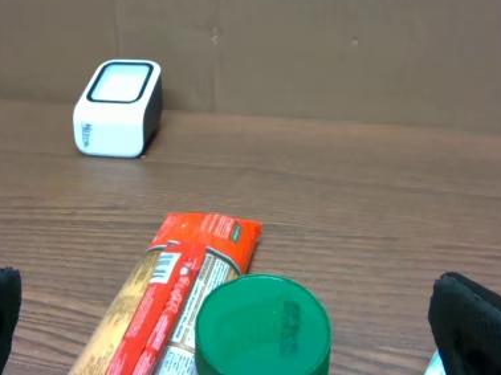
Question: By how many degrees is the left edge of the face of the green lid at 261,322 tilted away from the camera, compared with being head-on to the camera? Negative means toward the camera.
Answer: -2

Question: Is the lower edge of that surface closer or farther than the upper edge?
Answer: closer

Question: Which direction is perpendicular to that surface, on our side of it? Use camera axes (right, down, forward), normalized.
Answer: (0.01, -0.86, -0.51)

